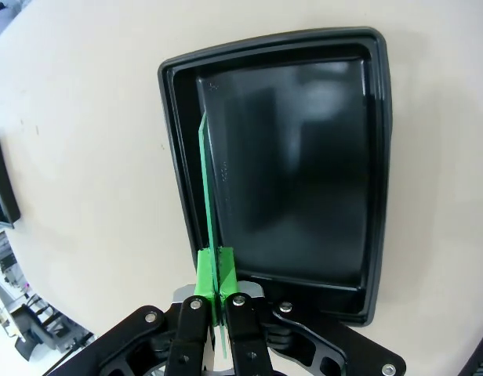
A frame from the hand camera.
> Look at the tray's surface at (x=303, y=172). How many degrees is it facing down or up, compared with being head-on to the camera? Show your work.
Normal (right, down, forward): [-0.41, 0.33, -0.85]
Result: 17 deg down
